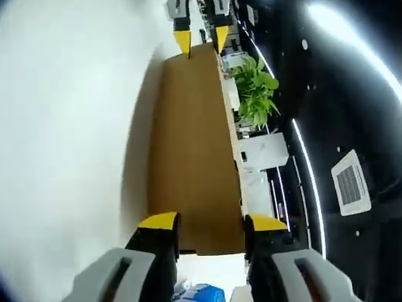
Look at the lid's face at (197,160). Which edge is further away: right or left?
left

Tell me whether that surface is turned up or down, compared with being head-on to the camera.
up

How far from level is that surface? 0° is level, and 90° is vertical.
85°

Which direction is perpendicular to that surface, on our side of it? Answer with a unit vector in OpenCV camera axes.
x=-0.41, y=-0.38, z=-0.83

